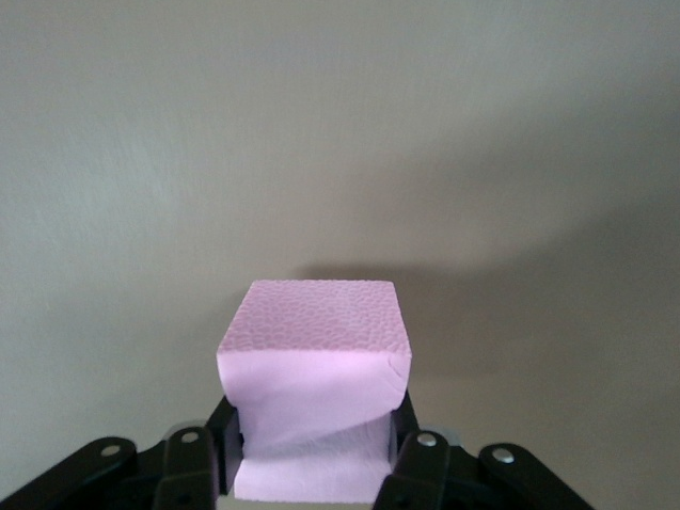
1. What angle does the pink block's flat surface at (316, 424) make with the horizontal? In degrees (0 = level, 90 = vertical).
8 degrees
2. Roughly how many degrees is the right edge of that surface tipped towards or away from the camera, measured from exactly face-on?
5 degrees towards the camera
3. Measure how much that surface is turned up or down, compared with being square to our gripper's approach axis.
17 degrees down
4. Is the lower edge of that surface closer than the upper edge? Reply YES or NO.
NO
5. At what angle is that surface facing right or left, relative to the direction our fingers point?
0 degrees
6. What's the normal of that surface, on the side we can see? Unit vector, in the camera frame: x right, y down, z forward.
(-0.01, 0.36, -0.93)
